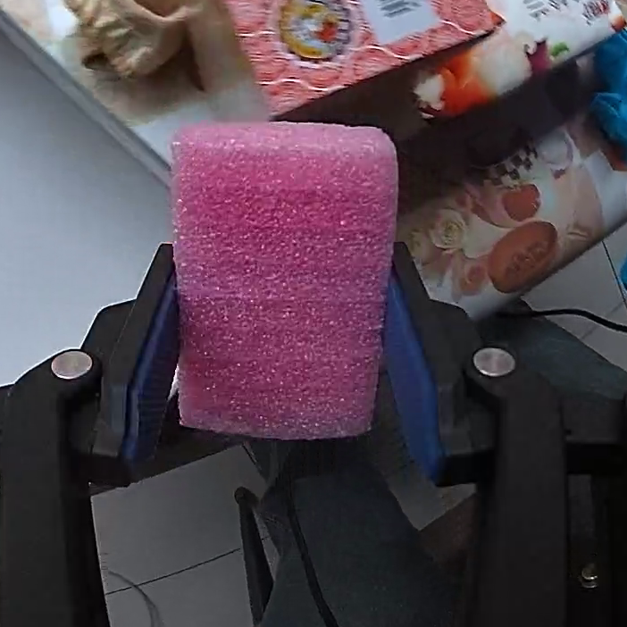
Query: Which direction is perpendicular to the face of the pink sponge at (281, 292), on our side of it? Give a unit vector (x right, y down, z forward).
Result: x=0.09, y=0.43, z=-0.90
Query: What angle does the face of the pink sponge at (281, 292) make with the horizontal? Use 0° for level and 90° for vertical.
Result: 18 degrees
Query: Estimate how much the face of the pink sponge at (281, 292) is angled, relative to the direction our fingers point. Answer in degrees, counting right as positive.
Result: 1
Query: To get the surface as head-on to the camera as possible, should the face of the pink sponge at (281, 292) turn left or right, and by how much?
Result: turn it 2 degrees left
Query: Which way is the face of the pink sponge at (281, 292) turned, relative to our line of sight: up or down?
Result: down
